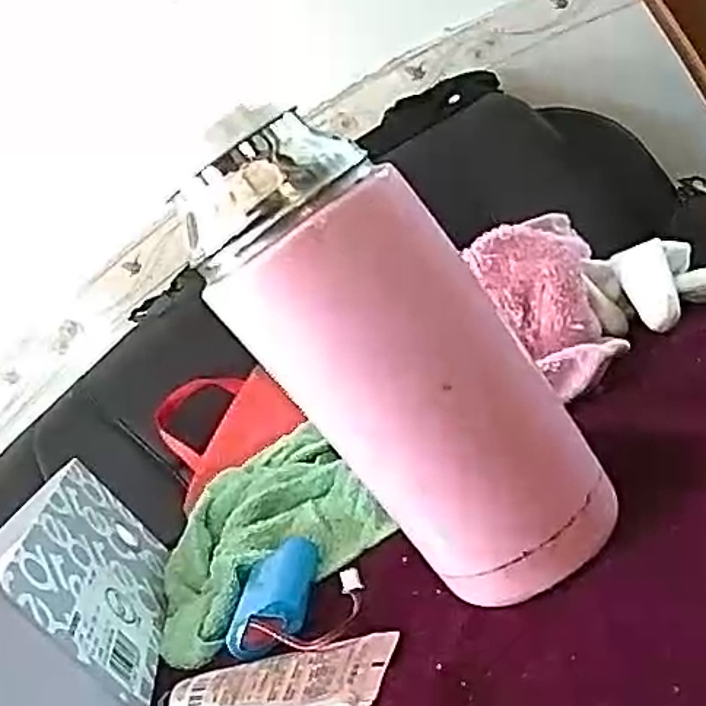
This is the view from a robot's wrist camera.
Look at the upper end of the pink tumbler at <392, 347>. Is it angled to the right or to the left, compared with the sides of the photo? Left.
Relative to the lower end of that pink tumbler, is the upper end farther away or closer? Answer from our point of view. Closer.
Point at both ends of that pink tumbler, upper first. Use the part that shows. <211, 131> and <559, 580>
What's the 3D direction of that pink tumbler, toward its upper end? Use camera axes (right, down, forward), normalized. (-0.59, -0.79, -0.17)
